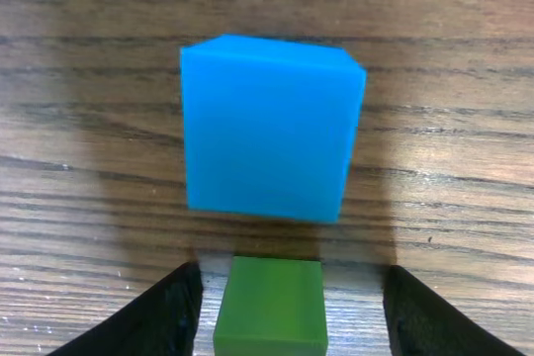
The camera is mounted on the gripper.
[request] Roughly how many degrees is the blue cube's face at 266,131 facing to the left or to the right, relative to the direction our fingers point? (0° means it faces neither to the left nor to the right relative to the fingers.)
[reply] To the left by 1°.
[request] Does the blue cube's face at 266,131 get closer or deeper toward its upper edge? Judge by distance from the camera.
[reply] Closer.
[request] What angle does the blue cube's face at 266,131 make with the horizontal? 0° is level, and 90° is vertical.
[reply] 2°.
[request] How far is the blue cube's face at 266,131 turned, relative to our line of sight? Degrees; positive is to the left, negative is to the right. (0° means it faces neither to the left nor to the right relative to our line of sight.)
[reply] 7
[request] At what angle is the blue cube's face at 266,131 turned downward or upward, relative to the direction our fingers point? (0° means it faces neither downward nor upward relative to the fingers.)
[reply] Upward by 2°.
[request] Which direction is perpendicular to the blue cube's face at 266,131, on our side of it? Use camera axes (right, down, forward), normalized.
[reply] (-0.10, 0.44, -0.89)
